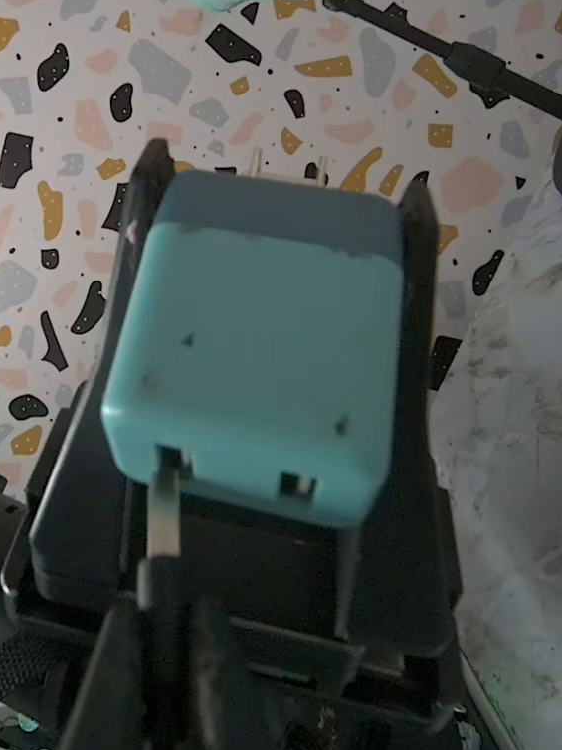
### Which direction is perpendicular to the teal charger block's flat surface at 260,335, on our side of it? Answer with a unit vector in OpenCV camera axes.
x=0.07, y=-0.40, z=-0.91

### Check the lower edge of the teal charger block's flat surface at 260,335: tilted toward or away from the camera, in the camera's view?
toward the camera

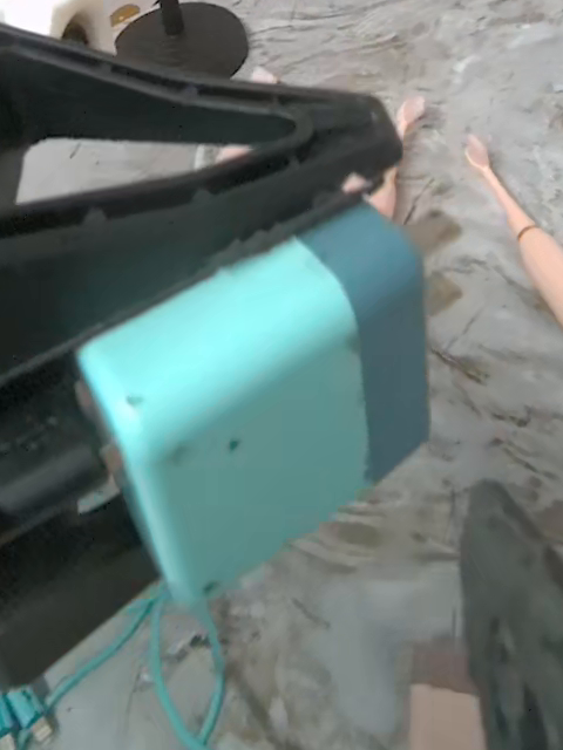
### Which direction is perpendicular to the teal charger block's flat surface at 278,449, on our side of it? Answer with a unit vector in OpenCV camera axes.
x=0.54, y=0.53, z=-0.66

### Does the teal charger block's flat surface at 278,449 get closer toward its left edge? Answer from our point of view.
yes

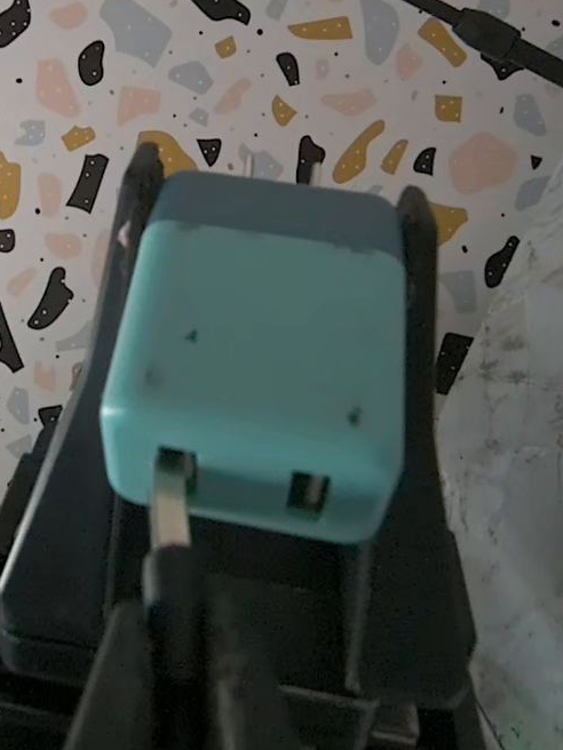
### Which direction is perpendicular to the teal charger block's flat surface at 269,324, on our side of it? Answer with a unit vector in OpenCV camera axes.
x=0.10, y=-0.48, z=-0.87

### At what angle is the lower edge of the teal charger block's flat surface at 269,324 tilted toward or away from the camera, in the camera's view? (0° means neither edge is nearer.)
32 degrees toward the camera

